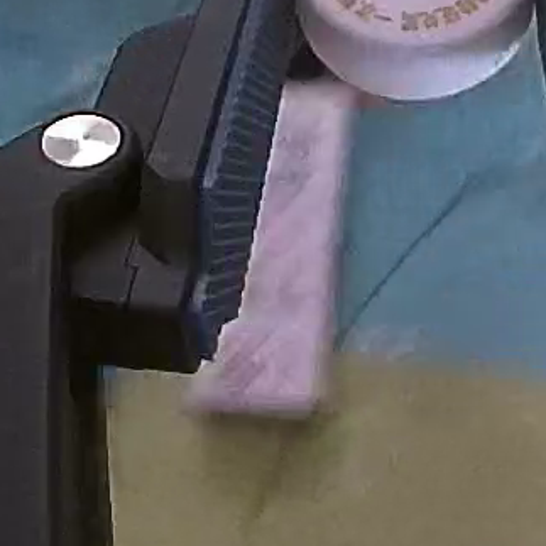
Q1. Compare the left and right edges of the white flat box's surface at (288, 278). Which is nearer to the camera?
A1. right

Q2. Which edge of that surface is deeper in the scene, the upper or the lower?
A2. upper

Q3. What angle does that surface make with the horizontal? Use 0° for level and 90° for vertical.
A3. 2°

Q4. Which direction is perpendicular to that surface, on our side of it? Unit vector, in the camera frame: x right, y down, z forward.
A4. [-0.16, -0.37, -0.91]

